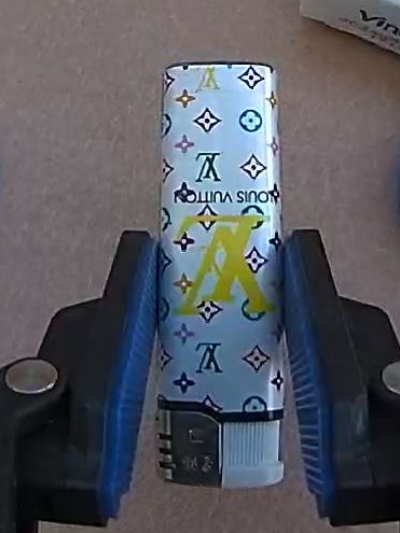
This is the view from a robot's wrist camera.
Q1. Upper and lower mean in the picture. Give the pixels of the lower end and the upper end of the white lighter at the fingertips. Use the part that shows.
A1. (226, 489) and (211, 62)

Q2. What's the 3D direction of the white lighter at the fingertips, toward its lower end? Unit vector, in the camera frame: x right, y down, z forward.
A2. x=0.03, y=0.99, z=-0.14

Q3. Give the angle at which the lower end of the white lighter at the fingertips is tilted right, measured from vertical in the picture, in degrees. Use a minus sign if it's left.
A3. 2

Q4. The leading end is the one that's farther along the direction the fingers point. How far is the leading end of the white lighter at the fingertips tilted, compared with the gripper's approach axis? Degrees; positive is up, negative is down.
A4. 51

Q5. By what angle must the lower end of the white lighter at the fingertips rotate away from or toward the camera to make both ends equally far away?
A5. Turn it 8 degrees away from the camera

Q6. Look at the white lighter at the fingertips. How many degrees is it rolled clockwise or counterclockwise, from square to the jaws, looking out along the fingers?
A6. 3 degrees counterclockwise

